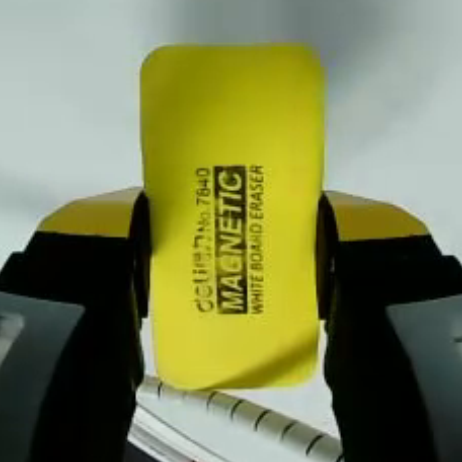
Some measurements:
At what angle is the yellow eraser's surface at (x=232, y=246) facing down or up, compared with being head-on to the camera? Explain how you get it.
Normal (right, down, forward): (-0.01, 0.33, -0.95)
Result: Down by 21°
